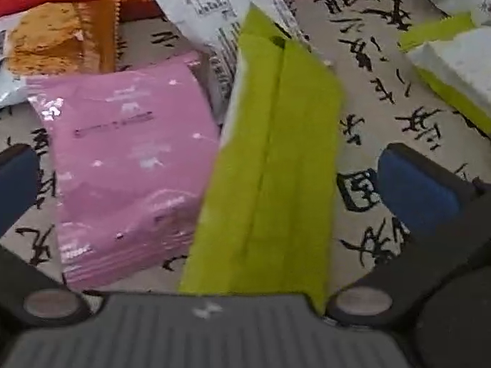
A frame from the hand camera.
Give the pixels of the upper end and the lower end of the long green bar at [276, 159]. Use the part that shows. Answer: [292, 12] and [257, 305]
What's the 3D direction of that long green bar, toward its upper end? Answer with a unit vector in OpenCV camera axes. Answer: x=0.13, y=-0.80, z=0.59
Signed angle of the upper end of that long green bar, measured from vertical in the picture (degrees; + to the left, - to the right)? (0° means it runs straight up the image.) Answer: -7
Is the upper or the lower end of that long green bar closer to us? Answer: Lower.
